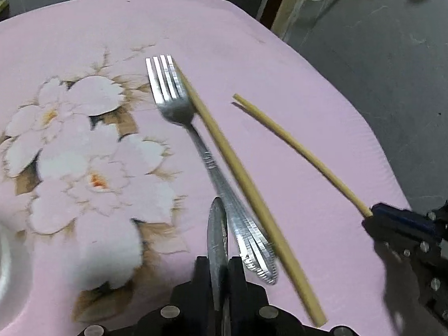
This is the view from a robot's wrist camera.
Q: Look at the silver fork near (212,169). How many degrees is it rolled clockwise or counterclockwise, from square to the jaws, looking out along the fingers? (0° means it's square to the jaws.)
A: CCW by 32°
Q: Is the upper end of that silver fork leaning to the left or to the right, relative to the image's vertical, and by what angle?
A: left by 29°
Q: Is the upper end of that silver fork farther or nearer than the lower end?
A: farther
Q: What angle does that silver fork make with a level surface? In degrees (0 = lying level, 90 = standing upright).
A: 0°
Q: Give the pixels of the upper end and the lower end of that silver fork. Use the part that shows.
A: (148,57) and (275,282)
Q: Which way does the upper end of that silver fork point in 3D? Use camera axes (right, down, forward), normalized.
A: (-0.46, -0.79, 0.40)
